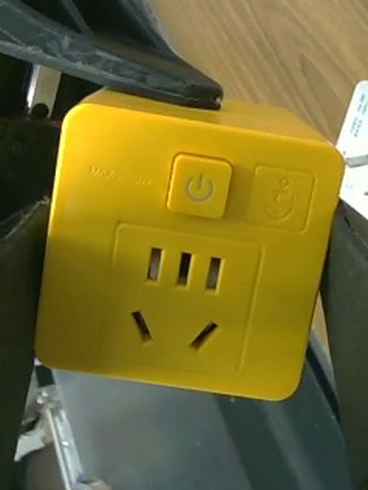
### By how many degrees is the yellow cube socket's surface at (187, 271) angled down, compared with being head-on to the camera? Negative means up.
16

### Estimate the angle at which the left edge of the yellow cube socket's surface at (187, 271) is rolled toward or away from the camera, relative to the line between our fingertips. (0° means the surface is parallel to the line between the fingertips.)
0°

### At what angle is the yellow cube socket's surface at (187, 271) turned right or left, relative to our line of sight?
Left by 2°

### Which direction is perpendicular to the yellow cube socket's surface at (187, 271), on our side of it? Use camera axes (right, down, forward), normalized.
[-0.04, 0.24, -0.97]

